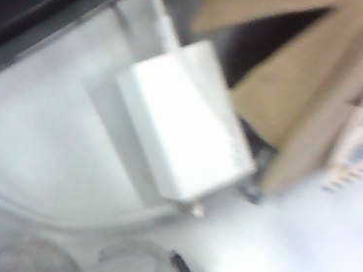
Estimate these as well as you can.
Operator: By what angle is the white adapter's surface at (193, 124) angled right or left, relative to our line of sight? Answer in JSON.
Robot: {"direction": "right", "degrees": 23}
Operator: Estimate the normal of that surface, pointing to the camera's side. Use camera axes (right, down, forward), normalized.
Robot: (0.37, -0.03, -0.93)
